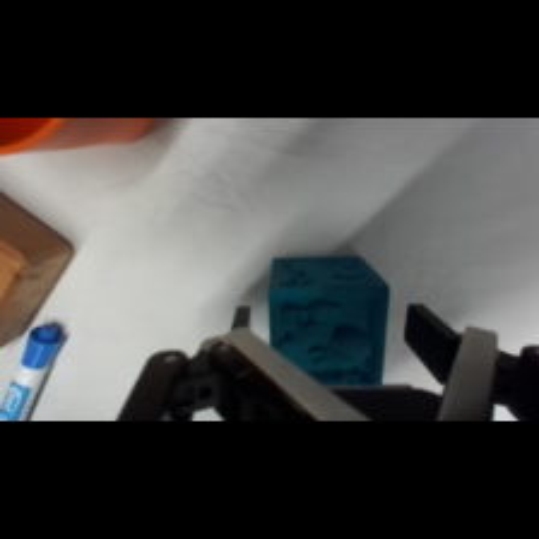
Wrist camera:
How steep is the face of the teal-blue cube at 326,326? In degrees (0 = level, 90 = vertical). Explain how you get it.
Normal (right, down, forward): (-0.06, 0.21, -0.98)
Up: (-0.04, 0.27, -0.96)
Result: 4 degrees
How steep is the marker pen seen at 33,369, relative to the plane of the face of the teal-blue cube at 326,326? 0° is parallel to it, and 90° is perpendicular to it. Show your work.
Ends: lower 9,420; upper 54,324
Axis, upper to lower (right, down, forward): (-0.52, 0.83, 0.20)
Other normal: (-0.06, 0.21, -0.98)
Result: 1 degree
